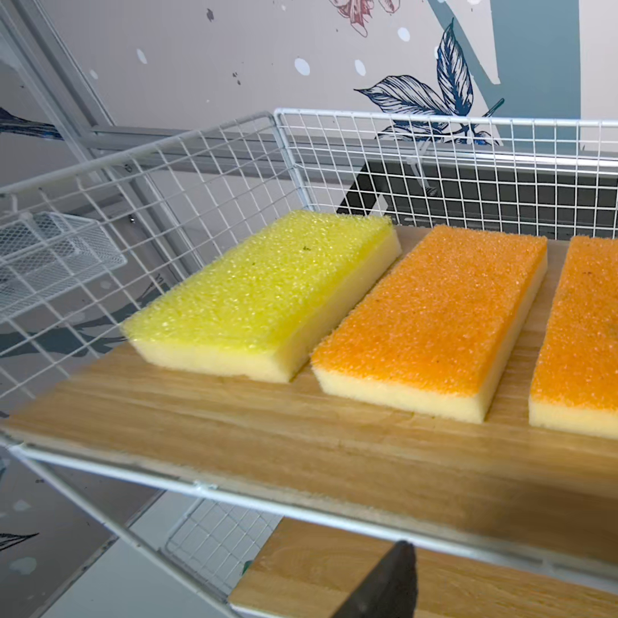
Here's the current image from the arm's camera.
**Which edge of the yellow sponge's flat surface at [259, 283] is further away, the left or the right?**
left

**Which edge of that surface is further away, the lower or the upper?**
upper

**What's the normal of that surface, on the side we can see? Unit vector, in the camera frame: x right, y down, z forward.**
(-0.32, -0.80, -0.51)

